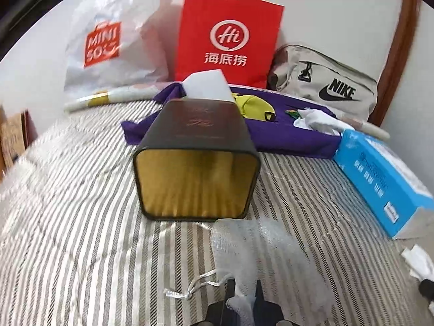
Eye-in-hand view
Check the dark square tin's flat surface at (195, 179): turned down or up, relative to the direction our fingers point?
Down
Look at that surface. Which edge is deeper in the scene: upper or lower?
The lower edge
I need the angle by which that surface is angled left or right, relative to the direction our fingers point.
9° right
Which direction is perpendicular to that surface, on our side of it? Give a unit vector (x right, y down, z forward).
[0.04, 0.53, -0.85]
